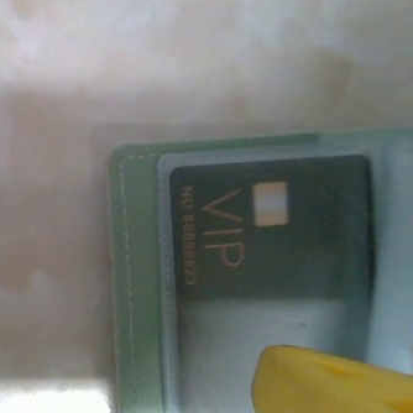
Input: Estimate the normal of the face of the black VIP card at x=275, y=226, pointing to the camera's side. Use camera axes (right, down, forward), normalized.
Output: (0.41, 0.04, -0.91)
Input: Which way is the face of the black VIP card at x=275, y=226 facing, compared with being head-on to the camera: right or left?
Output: Right
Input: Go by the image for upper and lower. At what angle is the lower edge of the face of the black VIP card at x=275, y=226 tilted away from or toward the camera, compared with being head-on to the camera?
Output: 5° away
